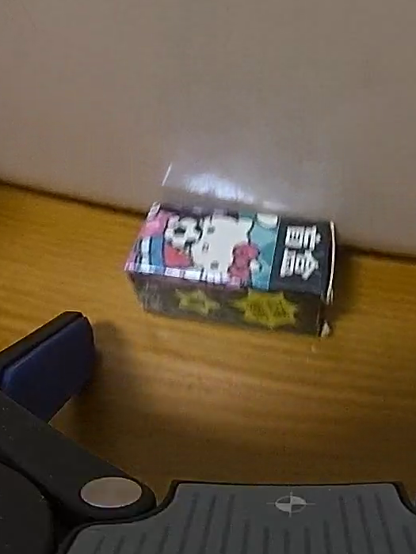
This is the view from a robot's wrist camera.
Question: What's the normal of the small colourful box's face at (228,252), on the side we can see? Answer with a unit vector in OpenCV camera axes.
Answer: (-0.10, -0.61, -0.78)

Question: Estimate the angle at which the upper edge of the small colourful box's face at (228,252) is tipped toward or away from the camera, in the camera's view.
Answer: 40 degrees away from the camera

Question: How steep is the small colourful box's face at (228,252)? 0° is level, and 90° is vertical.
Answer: 2 degrees

